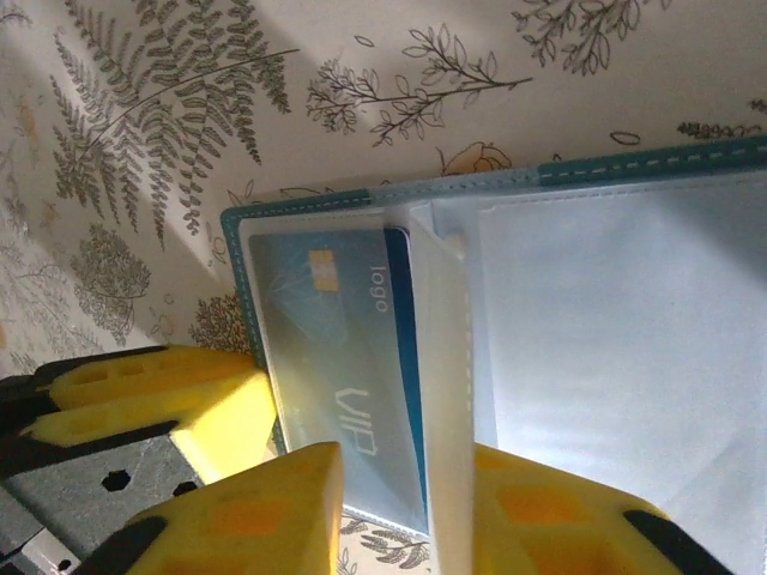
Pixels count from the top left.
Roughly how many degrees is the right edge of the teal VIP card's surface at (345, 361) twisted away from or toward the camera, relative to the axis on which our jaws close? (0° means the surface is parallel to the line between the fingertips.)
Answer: Toward by 34 degrees.
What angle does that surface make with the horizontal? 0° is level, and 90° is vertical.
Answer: 1 degree.
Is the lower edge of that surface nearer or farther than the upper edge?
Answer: Farther.
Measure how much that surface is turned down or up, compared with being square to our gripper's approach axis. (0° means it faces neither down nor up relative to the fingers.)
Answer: Up by 6 degrees.
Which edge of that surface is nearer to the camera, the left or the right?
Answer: Right.
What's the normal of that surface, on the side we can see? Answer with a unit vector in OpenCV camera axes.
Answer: (-0.56, 0.28, -0.78)
